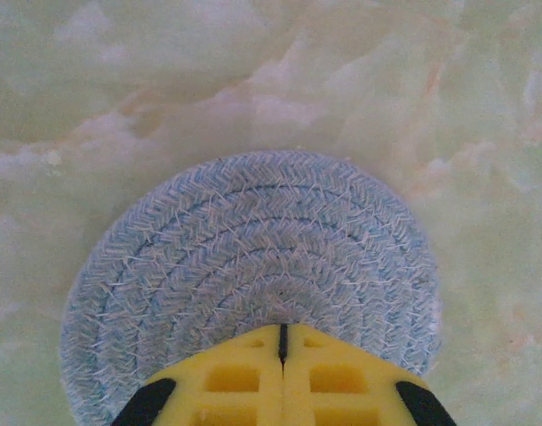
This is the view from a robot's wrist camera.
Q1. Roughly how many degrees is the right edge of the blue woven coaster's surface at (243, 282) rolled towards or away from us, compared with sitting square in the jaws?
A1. 12° away

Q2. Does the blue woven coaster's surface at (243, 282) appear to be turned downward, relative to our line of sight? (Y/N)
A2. Y

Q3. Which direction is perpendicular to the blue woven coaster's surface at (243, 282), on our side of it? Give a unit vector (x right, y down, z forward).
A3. (0.17, 0.24, -0.96)

